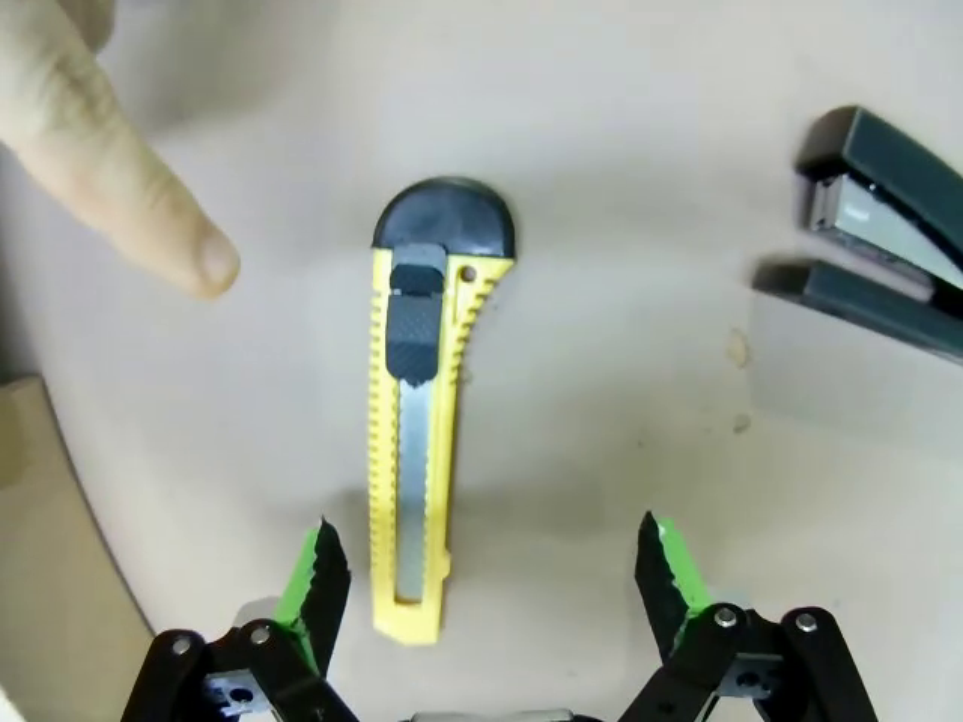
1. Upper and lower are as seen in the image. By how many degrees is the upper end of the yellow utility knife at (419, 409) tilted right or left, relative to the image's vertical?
right by 5°
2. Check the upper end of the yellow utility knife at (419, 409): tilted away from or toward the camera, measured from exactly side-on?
toward
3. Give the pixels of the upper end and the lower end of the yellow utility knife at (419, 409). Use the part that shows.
(444, 176) and (400, 643)
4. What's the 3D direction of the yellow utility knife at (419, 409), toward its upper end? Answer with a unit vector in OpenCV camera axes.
x=0.13, y=-0.95, z=-0.29
